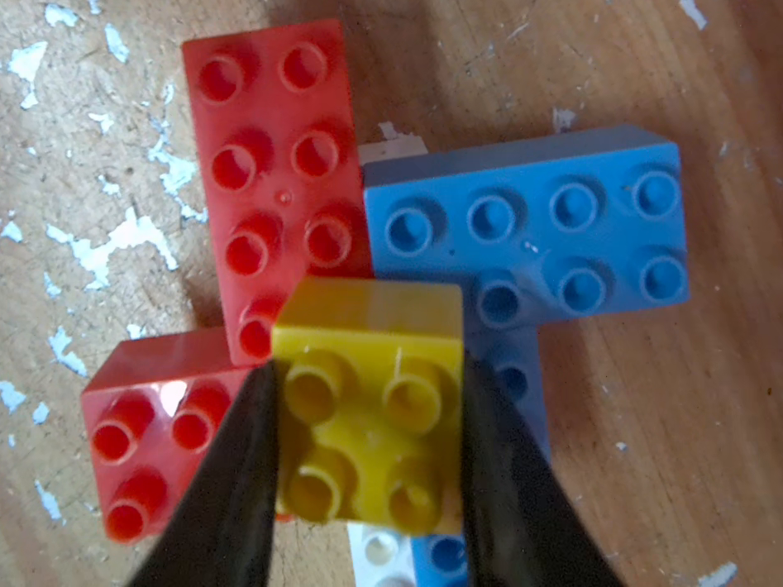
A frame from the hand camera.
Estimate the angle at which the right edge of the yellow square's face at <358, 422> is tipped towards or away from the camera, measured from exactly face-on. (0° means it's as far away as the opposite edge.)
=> Towards by 7°
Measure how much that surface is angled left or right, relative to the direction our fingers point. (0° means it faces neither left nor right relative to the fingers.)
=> Left by 4°
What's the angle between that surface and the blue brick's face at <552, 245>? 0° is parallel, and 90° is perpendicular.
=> 9°
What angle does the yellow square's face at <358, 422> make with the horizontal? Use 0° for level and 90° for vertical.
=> 7°
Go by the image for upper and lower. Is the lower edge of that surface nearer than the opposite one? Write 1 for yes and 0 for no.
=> 0
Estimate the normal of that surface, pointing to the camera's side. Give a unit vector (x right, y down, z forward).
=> (-0.04, 0.35, -0.94)
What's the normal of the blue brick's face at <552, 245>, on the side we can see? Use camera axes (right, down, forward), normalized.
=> (0.07, 0.44, -0.89)
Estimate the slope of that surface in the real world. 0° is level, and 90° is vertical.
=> 2°
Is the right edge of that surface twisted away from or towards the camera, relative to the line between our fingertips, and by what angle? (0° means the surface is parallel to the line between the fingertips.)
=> Away by 3°
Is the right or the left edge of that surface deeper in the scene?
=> Right
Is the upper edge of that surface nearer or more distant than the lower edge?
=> Nearer
